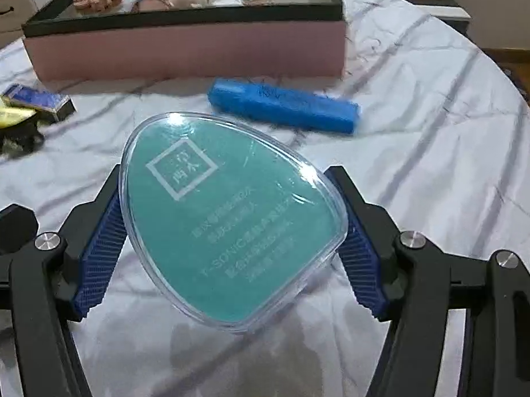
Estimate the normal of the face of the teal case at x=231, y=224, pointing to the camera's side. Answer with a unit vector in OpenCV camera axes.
[0.00, -0.41, -0.91]
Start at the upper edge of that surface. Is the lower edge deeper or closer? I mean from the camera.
Closer.
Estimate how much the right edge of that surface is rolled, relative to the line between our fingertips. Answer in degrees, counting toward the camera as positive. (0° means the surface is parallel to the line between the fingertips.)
6
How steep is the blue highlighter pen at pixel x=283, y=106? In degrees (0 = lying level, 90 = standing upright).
0°.
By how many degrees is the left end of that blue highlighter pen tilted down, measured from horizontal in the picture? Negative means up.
-10
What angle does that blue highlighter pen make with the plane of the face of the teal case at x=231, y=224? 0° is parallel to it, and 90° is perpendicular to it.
6°.
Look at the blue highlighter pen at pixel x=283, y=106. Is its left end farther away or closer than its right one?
Farther away.
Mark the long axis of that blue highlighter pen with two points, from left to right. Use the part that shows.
x=208, y=92 and x=359, y=119
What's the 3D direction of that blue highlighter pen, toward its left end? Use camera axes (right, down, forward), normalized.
[-0.94, -0.26, 0.23]
